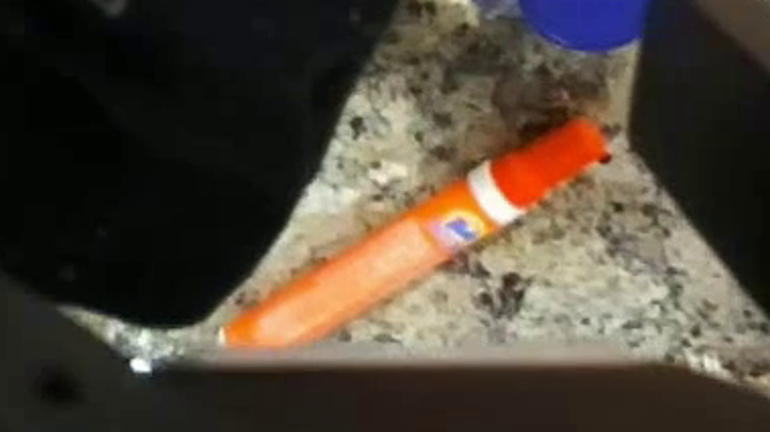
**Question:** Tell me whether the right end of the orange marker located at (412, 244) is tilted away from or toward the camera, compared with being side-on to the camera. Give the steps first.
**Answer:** Ends: right (600, 130); left (230, 355)
Axis, left to right (right, down, forward): x=0.76, y=-0.50, z=-0.41
Result: Toward

